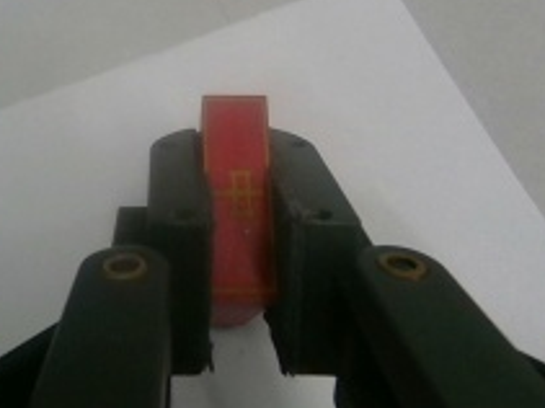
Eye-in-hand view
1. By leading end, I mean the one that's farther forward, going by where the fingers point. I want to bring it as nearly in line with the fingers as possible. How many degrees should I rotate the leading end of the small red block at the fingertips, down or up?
turn it down by 52 deg
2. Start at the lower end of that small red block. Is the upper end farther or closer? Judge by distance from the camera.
farther
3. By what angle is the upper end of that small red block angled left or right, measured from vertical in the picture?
left by 4 deg
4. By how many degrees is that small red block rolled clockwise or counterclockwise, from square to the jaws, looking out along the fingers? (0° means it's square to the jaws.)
counterclockwise by 2 deg
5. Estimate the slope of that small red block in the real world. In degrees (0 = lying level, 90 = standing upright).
3 deg
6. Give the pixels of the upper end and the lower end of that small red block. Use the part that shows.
<232, 95> and <248, 323>
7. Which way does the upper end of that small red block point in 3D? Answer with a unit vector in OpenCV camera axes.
x=-0.08, y=-0.96, z=0.26
